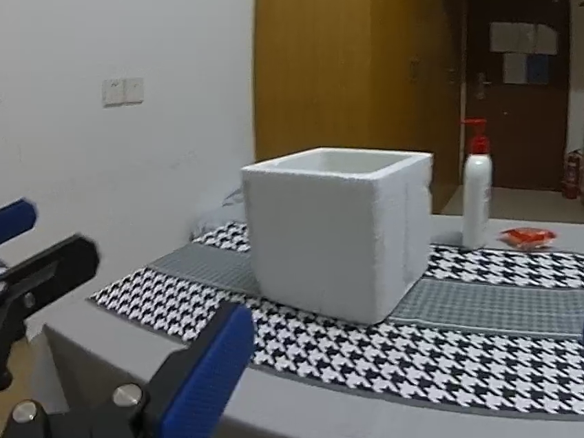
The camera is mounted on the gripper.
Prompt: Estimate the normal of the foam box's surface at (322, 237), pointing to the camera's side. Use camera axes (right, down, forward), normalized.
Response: (-0.57, 0.27, -0.77)

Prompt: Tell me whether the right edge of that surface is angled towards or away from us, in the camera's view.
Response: Towards.

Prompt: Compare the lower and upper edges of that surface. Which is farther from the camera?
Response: Lower.

